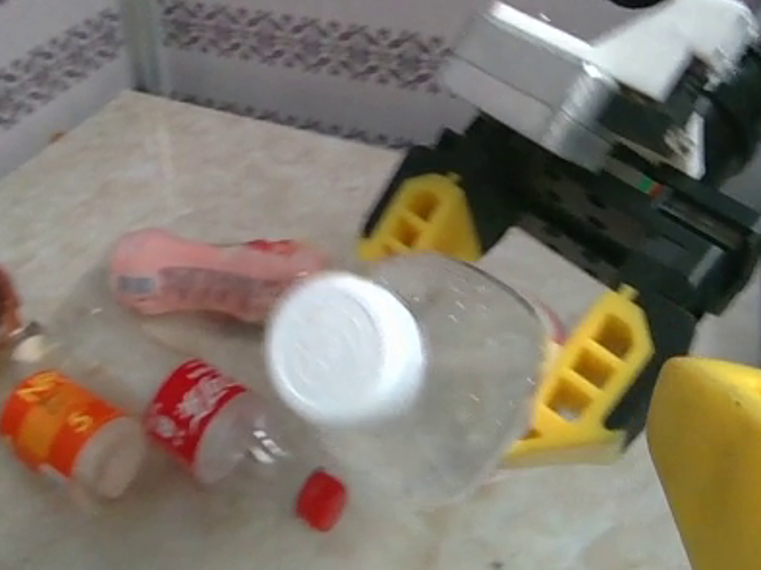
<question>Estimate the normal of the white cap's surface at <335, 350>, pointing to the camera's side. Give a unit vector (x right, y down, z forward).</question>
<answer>(-0.25, -0.18, -0.95)</answer>
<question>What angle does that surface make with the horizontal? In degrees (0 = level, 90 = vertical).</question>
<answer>40°.</answer>
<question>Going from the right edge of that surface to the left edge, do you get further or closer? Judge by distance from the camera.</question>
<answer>Further.</answer>
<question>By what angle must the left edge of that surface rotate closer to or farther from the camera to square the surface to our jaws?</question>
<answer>Turn it closer to the camera by 22°.</answer>
